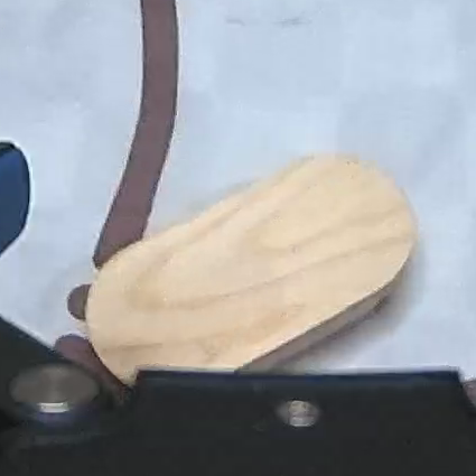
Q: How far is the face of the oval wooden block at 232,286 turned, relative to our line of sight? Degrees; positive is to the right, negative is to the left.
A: 7
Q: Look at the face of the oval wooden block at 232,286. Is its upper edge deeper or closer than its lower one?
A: Deeper.
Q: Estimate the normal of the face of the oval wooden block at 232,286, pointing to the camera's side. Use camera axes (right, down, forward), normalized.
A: (0.12, -0.37, -0.92)
